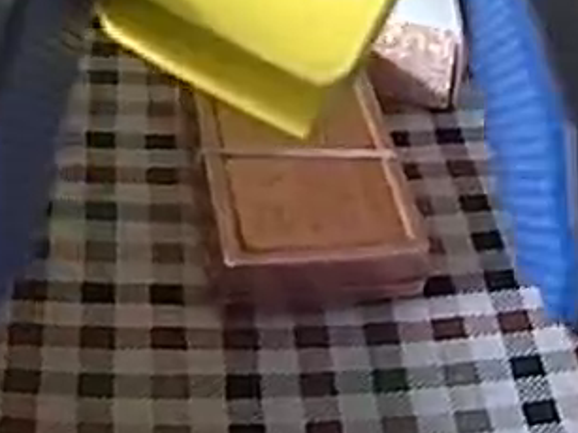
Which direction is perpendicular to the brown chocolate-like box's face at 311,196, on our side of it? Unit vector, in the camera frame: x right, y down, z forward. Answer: [0.12, -0.68, -0.72]
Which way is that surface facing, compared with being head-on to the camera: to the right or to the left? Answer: Right
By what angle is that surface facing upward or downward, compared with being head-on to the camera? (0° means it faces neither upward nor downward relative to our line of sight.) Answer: Up by 44°
